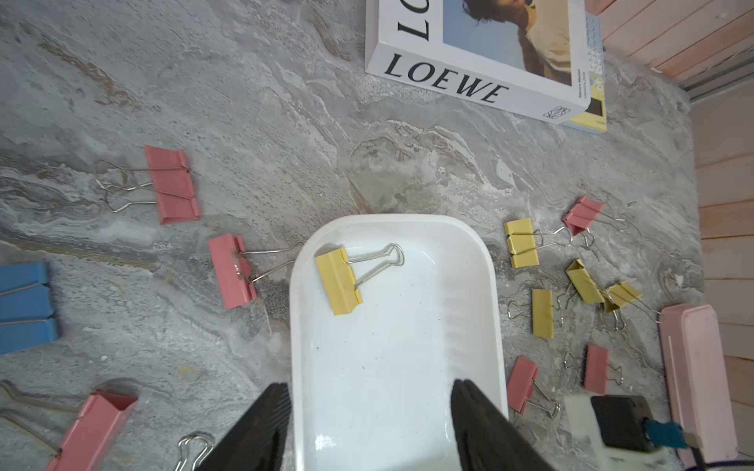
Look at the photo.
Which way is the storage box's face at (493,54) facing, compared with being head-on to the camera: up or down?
Up
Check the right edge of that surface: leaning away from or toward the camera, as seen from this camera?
Away from the camera
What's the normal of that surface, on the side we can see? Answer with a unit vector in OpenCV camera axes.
x=0.33, y=-0.09, z=-0.94
